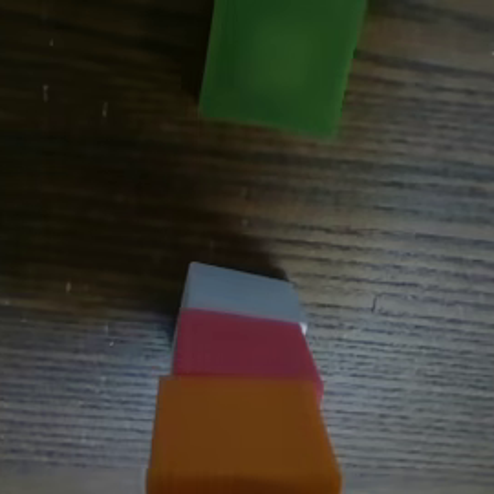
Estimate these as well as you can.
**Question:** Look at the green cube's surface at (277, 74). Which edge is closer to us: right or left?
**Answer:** The left edge

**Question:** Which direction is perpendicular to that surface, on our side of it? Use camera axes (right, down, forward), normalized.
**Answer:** (0.09, 0.26, -0.96)

